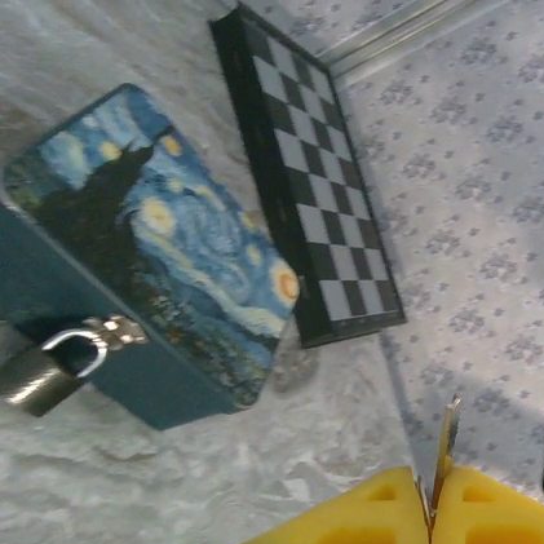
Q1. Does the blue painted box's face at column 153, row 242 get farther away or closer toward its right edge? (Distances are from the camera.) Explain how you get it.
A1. Normal (right, down, forward): (0.76, -0.33, -0.57)
Result: farther away

